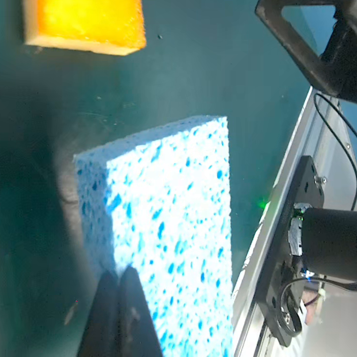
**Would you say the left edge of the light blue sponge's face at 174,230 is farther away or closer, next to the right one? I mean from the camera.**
Closer.

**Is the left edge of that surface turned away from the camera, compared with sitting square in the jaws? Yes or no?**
No.

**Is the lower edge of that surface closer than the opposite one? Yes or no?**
No.

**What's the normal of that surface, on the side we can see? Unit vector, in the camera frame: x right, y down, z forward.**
[0.77, 0.14, -0.63]

